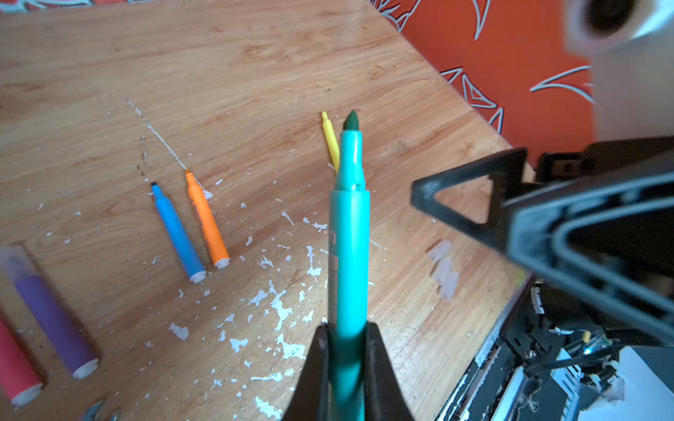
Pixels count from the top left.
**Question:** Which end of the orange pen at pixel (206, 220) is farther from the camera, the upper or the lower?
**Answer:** Upper.

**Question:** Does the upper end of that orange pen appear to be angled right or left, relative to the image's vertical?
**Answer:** Left.

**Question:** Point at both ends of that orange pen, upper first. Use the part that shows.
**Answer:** (187, 170) and (224, 267)

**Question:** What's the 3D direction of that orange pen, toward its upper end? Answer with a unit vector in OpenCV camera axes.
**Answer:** (-0.49, -0.83, 0.26)

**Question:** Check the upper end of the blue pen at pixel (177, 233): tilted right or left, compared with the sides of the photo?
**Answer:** Left.

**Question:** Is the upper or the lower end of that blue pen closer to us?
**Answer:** Lower.

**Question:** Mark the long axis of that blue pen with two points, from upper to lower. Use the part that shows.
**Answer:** (153, 182) and (200, 282)

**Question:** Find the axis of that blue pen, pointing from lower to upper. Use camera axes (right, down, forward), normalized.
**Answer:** (-0.56, -0.80, 0.20)

